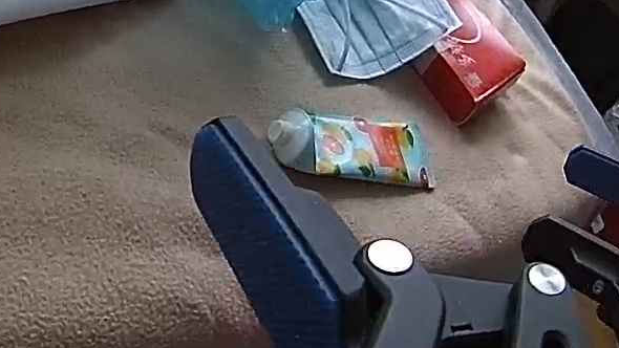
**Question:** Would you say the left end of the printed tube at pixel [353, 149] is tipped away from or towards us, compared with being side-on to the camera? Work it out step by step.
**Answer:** Ends: left [266, 136]; right [438, 161]
Axis, right to left (right, down, forward): [-0.73, -0.12, -0.68]
Result: Towards.

